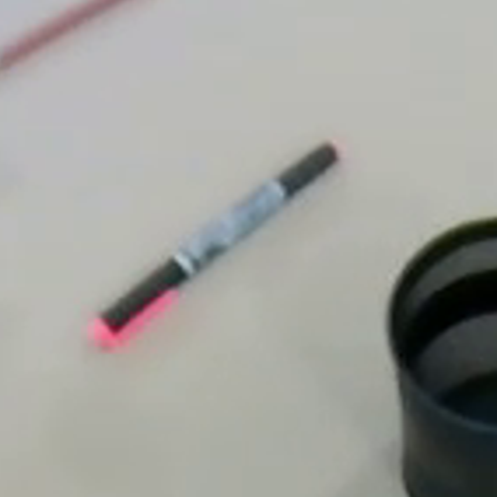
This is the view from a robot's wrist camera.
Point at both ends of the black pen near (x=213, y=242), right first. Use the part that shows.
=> (x=334, y=148) and (x=95, y=340)
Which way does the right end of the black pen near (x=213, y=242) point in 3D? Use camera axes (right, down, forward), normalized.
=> x=0.74, y=-0.60, z=0.31
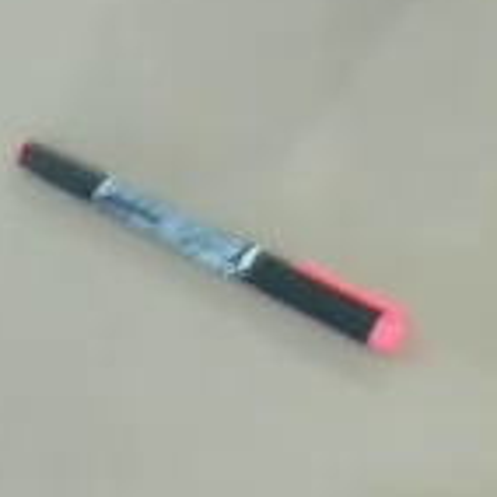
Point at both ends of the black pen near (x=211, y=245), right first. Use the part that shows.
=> (x=404, y=339) and (x=17, y=152)
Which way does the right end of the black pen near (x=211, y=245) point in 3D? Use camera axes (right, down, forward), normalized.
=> x=0.86, y=0.41, z=-0.31
